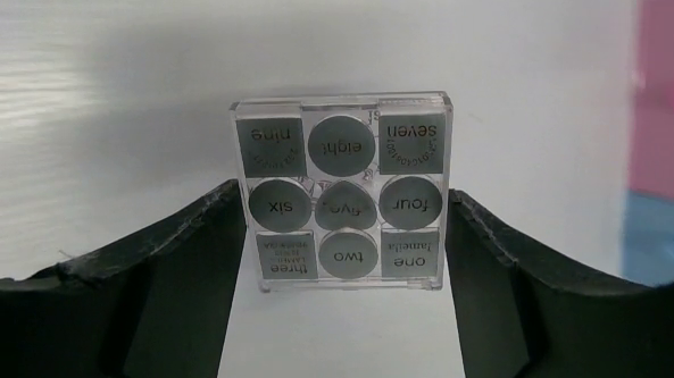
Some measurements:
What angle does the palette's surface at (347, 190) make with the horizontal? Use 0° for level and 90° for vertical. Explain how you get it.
Normal (right, down, forward): [-0.06, 0.49, -0.87]
Up: [0.42, 0.18, -0.89]
Result: 33 deg
